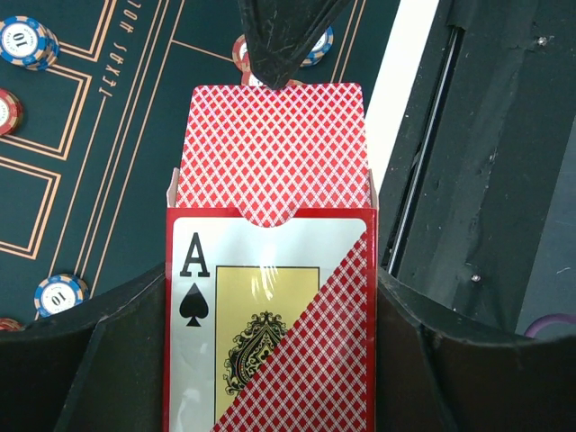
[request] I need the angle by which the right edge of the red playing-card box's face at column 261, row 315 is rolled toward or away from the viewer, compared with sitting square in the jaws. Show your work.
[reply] Normal (right, down, forward): x=-0.03, y=-0.06, z=-1.00
Line between the fingertips: x=1.00, y=0.01, z=-0.01
Result: 1 degree toward.
